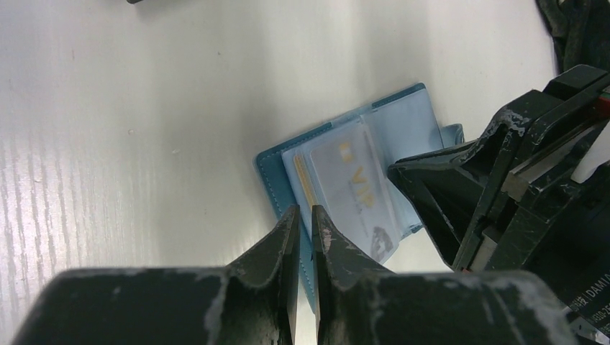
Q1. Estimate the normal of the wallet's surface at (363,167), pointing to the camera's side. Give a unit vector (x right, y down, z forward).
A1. [0.52, -0.06, -0.86]

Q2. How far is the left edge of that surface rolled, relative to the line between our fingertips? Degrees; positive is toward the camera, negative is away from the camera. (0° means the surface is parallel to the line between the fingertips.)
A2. 32

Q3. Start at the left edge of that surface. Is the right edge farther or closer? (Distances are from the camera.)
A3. farther

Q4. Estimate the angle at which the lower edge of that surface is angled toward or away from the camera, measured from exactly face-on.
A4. toward the camera by 5 degrees

